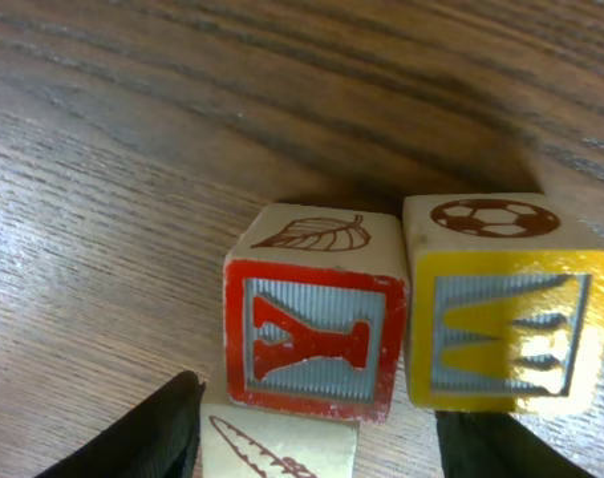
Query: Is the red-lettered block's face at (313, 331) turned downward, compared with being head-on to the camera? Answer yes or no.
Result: yes
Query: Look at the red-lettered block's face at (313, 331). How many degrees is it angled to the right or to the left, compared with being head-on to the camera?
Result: 9° left
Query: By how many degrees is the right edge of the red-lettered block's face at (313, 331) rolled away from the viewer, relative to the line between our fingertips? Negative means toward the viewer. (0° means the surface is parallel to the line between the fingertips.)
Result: -7
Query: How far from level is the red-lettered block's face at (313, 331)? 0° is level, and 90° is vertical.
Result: 1°
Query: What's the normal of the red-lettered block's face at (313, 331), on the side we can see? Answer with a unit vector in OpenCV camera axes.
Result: x=-0.16, y=0.33, z=-0.93
